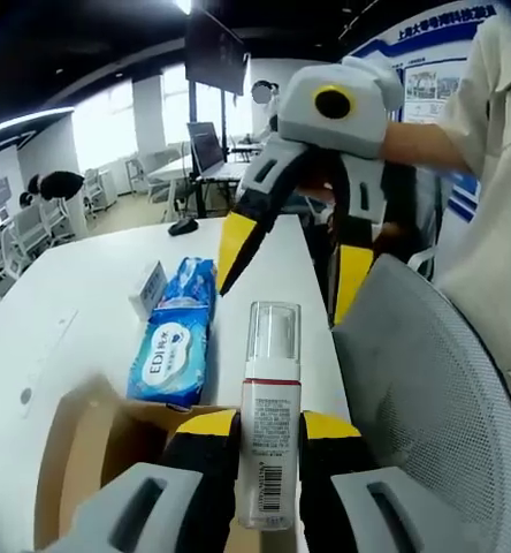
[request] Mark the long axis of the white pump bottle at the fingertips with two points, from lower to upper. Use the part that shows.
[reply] x=262, y=531 and x=277, y=302
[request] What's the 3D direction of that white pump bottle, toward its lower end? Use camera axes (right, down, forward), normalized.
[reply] [-0.09, 0.86, -0.50]
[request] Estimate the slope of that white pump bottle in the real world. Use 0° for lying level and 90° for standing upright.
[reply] 23 degrees
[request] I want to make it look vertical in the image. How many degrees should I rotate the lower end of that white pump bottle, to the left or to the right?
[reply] turn it 4 degrees right
